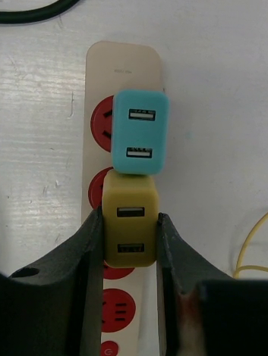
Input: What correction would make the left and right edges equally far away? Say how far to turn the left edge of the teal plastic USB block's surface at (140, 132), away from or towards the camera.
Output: turn it 5 deg away from the camera
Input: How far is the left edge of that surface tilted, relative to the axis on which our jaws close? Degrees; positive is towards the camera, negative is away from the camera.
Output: 6
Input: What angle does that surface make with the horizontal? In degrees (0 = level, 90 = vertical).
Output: 4 deg
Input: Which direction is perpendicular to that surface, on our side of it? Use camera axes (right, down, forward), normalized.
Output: x=0.06, y=0.18, z=-0.98
